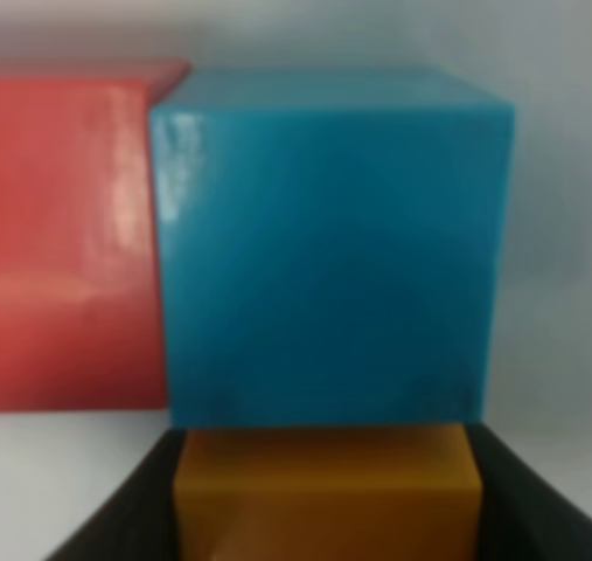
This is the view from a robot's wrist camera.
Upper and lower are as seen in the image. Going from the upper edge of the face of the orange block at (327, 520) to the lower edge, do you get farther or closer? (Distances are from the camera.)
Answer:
Farther
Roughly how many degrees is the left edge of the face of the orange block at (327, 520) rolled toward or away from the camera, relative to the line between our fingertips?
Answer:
Away by 2°
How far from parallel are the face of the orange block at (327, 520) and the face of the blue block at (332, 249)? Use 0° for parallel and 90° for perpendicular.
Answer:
4°
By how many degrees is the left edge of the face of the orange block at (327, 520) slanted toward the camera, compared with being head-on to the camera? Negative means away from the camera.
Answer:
2
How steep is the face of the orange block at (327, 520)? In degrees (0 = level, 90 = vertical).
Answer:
3°
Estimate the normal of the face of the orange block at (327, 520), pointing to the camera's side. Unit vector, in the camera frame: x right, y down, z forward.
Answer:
x=-0.01, y=0.37, z=-0.93
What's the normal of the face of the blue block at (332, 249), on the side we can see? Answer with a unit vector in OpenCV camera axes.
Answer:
x=0.01, y=0.31, z=-0.95
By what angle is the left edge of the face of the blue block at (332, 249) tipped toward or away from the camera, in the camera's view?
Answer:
Toward by 3°
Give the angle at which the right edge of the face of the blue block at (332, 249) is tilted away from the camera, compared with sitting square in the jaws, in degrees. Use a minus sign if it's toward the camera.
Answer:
-2
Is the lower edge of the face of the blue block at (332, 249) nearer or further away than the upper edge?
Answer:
Further away
